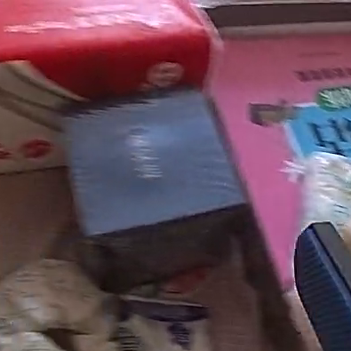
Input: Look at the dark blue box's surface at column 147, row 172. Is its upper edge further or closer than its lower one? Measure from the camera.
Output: further
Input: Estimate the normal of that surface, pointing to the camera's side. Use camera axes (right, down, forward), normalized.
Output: (0.10, -0.52, -0.85)
